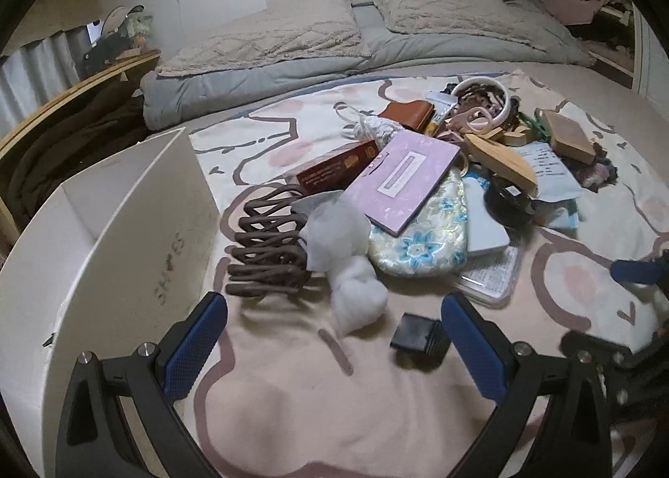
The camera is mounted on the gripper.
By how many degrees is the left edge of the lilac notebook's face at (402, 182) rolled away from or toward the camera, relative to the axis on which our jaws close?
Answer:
27° away
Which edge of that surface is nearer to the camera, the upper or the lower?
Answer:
lower
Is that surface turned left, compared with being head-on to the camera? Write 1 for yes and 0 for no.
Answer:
1
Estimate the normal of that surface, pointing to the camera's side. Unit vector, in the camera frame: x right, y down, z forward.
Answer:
(-0.43, -0.48, -0.77)
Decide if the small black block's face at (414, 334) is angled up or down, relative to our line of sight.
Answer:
up
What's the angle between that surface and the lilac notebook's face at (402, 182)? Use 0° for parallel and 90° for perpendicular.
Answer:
11°
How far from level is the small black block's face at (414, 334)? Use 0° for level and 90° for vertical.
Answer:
7°
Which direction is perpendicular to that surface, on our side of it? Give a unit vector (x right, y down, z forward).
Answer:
(-0.29, -0.60, -0.74)
